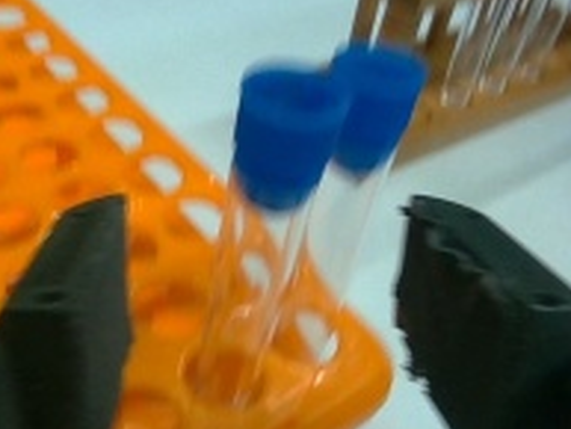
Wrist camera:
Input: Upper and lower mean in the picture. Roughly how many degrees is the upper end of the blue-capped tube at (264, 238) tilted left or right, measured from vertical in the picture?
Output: 10° right
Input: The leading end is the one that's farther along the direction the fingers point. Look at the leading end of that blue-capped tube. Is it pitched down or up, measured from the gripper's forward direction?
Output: down
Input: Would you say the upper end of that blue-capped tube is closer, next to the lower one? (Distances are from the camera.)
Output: yes
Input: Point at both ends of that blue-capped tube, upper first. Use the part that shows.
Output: (294, 66) and (233, 410)
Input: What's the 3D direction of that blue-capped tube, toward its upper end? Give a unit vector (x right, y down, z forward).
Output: [0.14, -0.72, -0.68]
